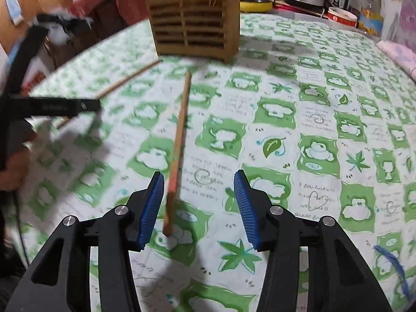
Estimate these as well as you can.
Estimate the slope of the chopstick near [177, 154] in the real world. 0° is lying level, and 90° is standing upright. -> 0°
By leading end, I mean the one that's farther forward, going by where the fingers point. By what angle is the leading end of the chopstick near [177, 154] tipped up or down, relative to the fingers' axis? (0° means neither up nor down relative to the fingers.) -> 32° up
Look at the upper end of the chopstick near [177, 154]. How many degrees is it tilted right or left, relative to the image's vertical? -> 8° right
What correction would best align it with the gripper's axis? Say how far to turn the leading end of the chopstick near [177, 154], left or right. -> Turn it 2° left
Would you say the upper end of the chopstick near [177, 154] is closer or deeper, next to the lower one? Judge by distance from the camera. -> Deeper
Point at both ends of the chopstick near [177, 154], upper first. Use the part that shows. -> [189, 71] and [167, 236]
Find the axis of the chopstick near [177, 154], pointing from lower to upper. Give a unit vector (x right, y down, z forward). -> [0.01, -0.82, 0.57]
